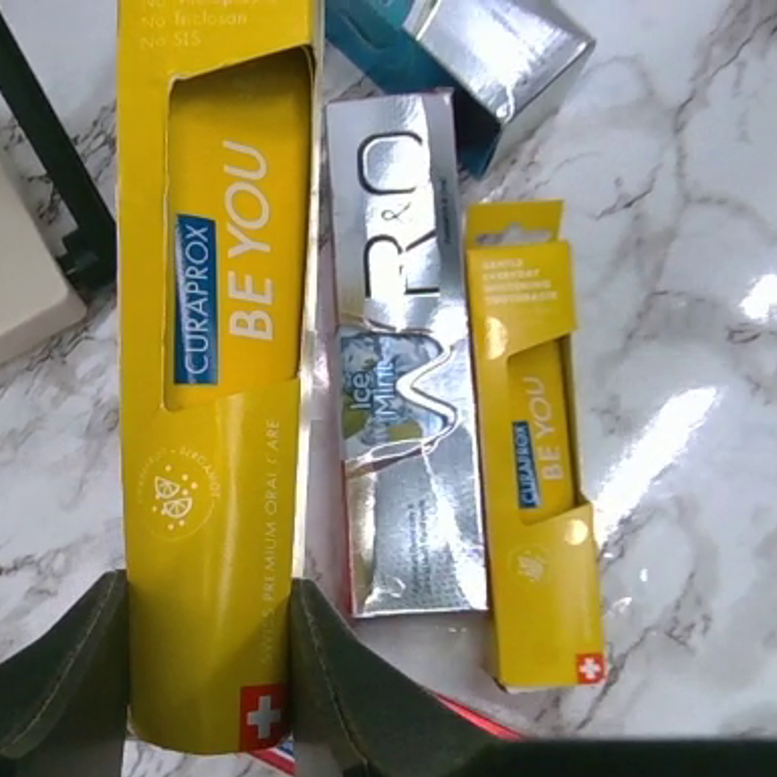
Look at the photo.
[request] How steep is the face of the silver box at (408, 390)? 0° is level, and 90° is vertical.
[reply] 1 degree
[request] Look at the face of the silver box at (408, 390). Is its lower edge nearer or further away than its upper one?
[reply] nearer
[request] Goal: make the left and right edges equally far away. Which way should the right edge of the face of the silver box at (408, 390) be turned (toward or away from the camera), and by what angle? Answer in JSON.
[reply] {"turn": "toward", "degrees": 8}
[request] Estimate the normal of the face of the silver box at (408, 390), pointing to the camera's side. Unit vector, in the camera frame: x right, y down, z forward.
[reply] (0.12, -0.19, -0.97)
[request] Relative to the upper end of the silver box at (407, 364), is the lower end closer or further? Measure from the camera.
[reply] closer
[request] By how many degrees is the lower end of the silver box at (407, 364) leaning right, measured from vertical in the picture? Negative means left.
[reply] 3
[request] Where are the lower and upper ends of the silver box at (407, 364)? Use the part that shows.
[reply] (421, 614) and (390, 94)
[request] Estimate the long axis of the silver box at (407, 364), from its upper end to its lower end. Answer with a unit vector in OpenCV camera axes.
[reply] (0.07, 0.98, -0.17)
